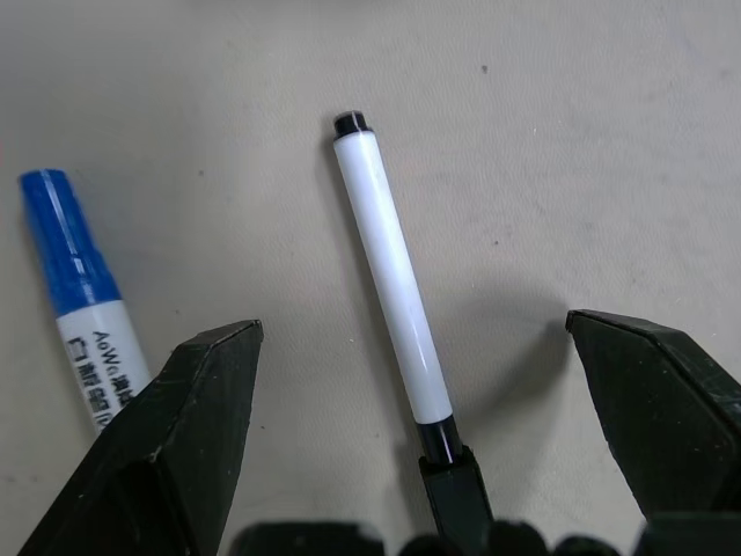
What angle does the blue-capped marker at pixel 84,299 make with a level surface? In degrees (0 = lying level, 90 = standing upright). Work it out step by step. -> Ends: upper 37,170; lower 129,419
Axis, lower to upper (right, down, forward): x=-0.36, y=-0.93, z=0.03
Up: x=0.00, y=0.04, z=-1.00
Result: 4°
